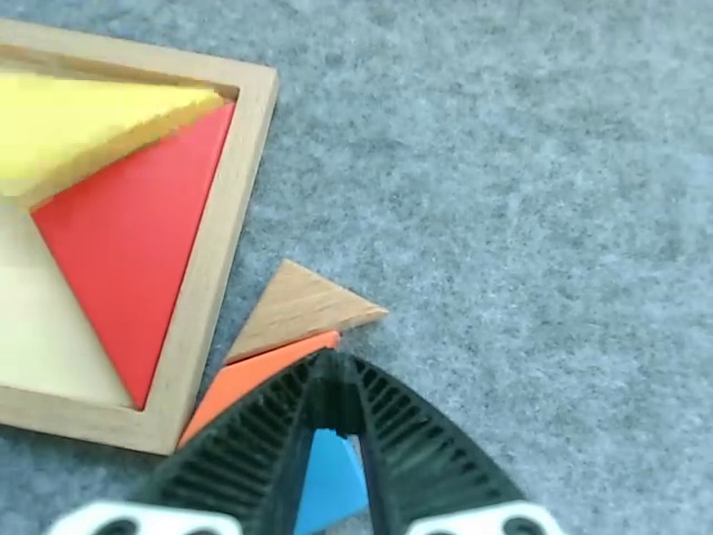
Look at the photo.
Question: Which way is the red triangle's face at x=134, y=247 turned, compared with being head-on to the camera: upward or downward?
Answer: Up

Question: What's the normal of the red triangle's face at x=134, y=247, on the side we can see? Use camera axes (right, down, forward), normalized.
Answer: x=0.03, y=-0.27, z=-0.96

